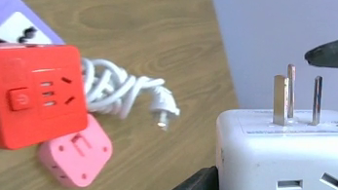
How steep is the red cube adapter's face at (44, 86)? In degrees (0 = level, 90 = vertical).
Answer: 11°
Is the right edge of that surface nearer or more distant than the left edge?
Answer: more distant
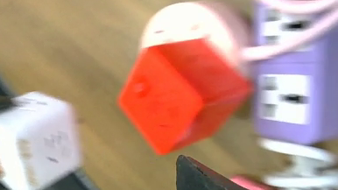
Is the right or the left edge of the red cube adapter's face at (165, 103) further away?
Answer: left
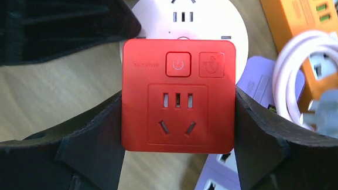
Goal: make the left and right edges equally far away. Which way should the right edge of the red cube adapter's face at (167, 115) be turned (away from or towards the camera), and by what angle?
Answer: turn it 6° away from the camera
